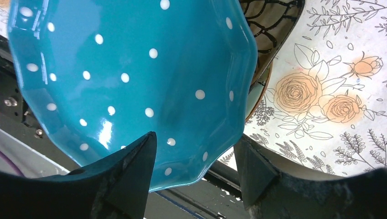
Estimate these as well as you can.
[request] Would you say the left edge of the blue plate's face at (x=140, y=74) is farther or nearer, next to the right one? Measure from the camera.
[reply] farther
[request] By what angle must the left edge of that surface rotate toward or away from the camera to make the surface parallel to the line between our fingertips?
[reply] turn it 17° toward the camera
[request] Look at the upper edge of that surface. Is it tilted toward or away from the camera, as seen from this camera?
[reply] toward the camera
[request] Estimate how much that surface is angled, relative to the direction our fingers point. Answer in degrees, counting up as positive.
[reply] 32
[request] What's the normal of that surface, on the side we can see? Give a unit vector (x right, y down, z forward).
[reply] (-0.31, 0.30, -0.91)
